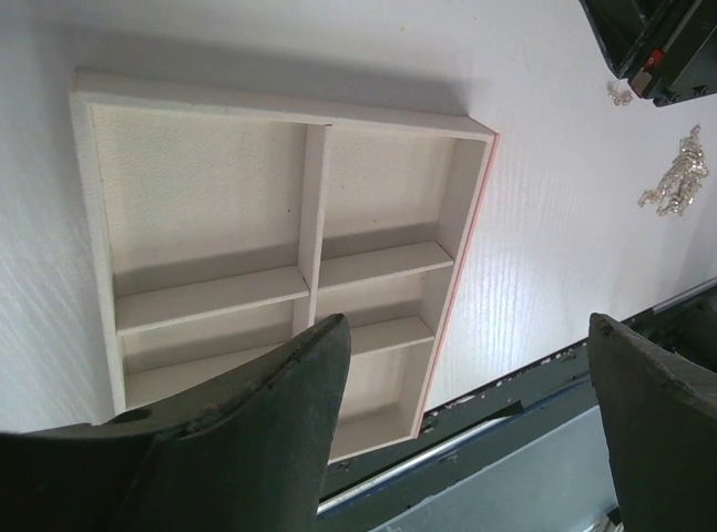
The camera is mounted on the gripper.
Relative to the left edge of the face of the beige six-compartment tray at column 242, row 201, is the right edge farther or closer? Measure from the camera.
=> farther
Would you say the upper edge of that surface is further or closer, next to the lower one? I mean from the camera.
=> closer
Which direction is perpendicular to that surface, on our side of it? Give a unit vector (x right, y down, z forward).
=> (0.36, 0.50, -0.79)
